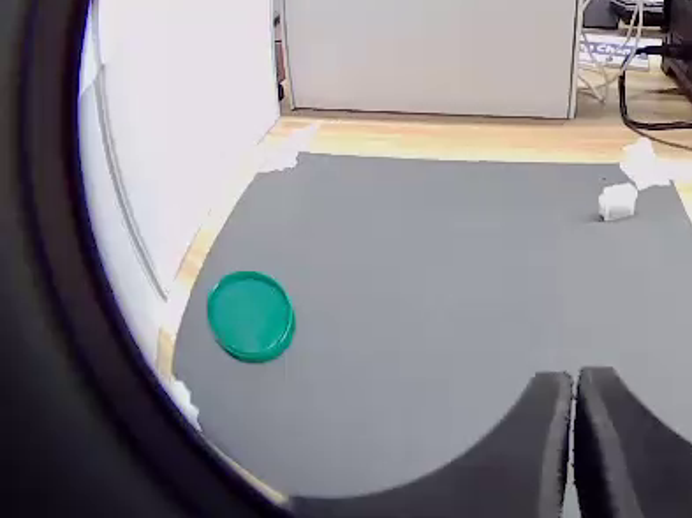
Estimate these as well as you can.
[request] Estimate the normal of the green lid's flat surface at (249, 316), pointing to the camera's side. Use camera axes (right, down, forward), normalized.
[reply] [-0.21, -0.75, -0.63]
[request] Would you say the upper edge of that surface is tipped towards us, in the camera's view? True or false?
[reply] False
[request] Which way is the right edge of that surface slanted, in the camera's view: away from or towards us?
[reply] Towards
